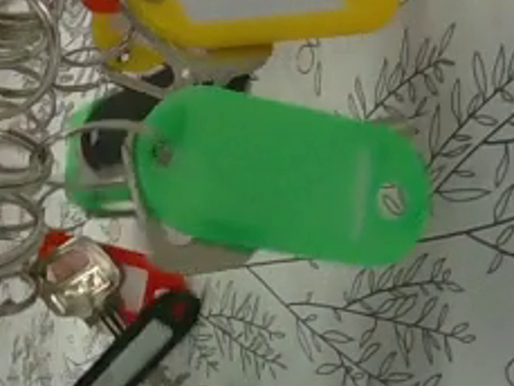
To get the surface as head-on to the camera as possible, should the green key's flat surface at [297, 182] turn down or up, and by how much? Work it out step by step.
Normal (right, down, forward): (0.29, -0.19, -0.94)
Result: turn it down by 12 degrees
